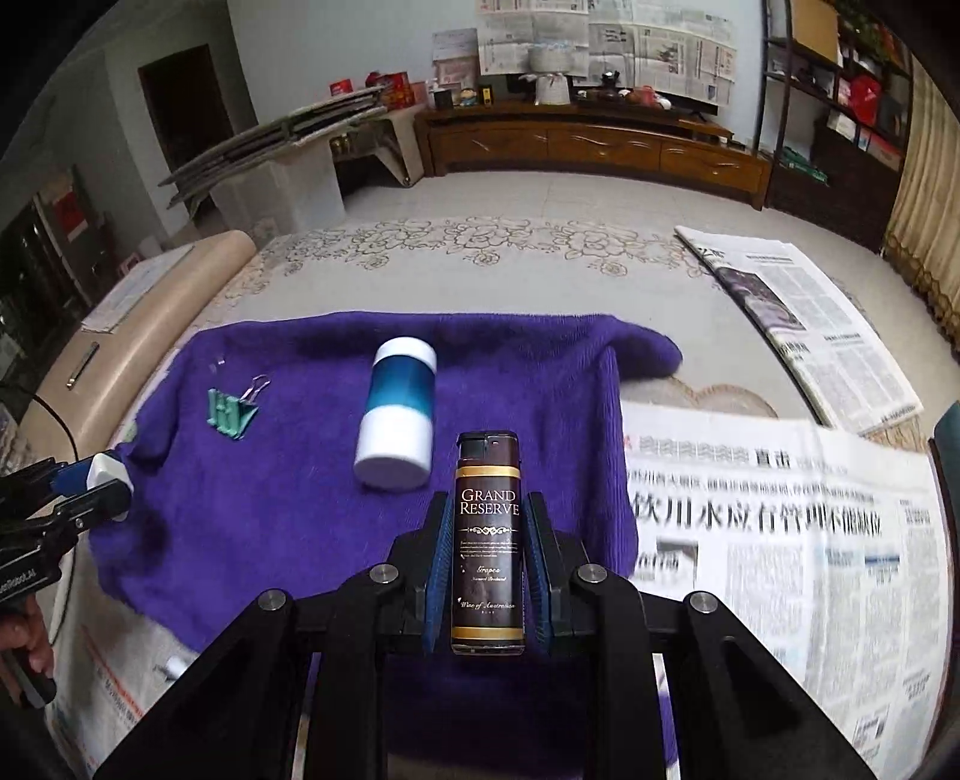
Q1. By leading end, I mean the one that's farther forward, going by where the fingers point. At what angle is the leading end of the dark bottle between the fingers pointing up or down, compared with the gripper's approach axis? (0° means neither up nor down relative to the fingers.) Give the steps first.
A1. Ends: upper (490, 430); lower (483, 654)
Axis, lower to upper (right, down, forward): x=0.04, y=-0.80, z=0.59
Fingers: x=0.02, y=-0.20, z=0.98
Result: 42° up

